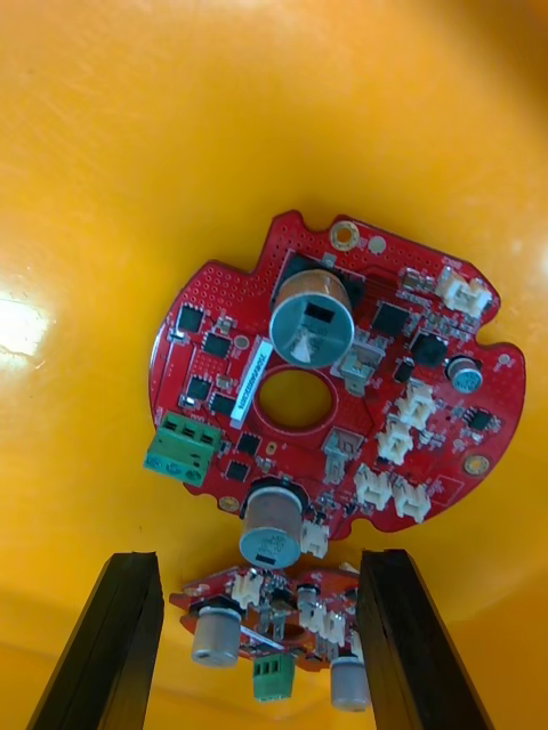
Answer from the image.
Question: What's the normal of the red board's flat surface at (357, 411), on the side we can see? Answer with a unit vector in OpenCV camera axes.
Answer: (-0.10, 0.49, -0.86)

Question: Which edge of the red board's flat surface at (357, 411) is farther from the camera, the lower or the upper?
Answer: Lower

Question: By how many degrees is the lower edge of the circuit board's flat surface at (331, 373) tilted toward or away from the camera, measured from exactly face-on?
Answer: 31 degrees away

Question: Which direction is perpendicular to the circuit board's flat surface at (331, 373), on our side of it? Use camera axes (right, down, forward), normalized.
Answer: (-0.10, 0.49, -0.86)

